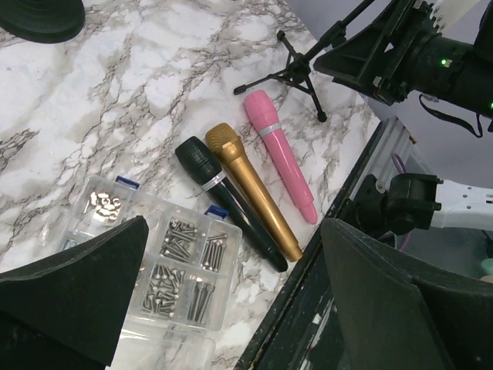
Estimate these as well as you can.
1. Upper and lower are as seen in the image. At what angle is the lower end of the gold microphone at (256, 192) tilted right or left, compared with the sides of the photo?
34 deg right.
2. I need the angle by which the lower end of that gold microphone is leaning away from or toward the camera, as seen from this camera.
12 deg away from the camera.
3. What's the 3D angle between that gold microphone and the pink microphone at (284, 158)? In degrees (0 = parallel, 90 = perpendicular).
11 deg.
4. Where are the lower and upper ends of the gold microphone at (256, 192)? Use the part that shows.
(300, 258) and (213, 127)
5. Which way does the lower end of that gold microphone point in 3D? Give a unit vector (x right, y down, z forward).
x=0.55, y=0.82, z=0.15
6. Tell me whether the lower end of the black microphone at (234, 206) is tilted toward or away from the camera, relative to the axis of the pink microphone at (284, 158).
Away from the camera.
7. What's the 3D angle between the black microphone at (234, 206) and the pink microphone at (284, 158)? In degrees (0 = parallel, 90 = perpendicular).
15 deg.
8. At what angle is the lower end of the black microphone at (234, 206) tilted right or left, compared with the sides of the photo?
38 deg right.
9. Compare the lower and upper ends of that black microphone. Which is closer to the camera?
The upper end.
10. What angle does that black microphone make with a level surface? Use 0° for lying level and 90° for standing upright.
5 deg.
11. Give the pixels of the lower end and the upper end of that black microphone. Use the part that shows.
(285, 271) and (183, 142)
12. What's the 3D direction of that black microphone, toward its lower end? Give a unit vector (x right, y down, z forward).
x=0.59, y=0.78, z=0.21
